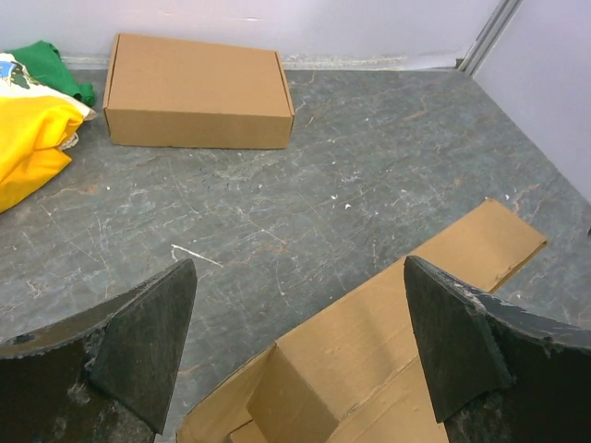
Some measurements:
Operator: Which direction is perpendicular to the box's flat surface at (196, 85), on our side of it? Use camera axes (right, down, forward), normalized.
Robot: [0.21, -0.56, -0.80]
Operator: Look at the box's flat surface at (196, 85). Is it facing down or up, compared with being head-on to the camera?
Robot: up
